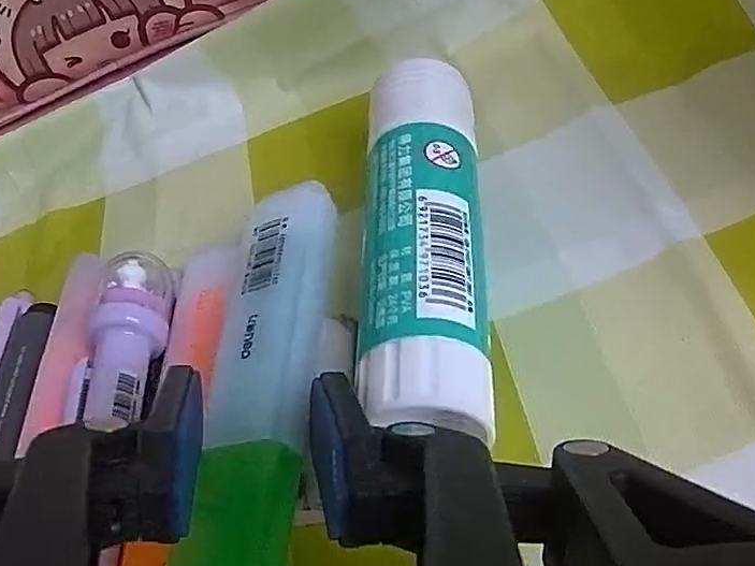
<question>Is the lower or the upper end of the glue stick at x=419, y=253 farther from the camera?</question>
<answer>the upper end</answer>
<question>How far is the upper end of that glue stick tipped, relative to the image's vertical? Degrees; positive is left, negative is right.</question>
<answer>2</answer>
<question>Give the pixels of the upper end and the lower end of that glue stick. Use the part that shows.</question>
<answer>x=410, y=60 and x=422, y=445</answer>
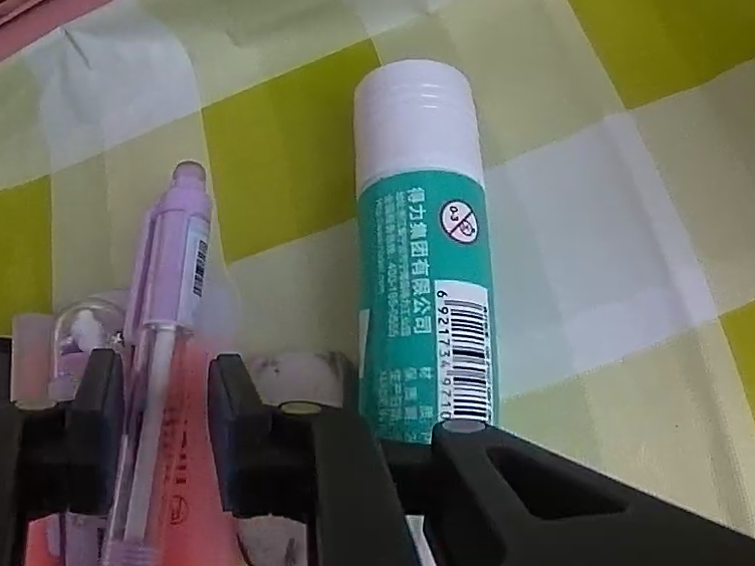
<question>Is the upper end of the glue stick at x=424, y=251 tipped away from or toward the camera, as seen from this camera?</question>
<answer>away from the camera</answer>
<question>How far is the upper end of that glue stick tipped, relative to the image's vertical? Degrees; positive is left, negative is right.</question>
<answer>3</answer>
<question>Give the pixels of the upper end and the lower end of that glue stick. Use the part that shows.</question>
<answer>x=408, y=59 and x=428, y=444</answer>
